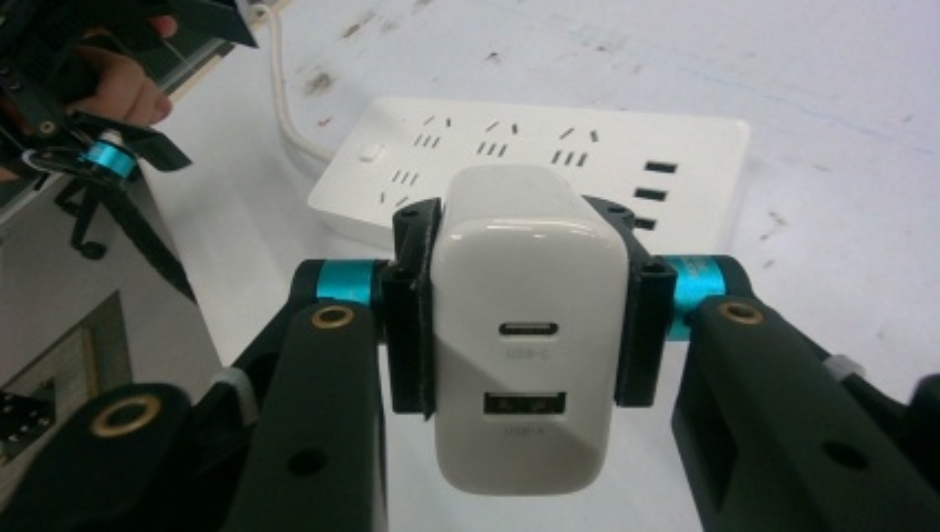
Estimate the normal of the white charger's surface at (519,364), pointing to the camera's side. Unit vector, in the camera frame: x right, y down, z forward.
(-0.02, 0.31, -0.95)
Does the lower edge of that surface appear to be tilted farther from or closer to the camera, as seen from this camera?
Farther.
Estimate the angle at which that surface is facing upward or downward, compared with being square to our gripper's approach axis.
0°.
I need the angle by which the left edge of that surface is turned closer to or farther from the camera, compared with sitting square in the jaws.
2° farther.
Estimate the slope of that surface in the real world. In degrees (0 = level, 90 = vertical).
52°.
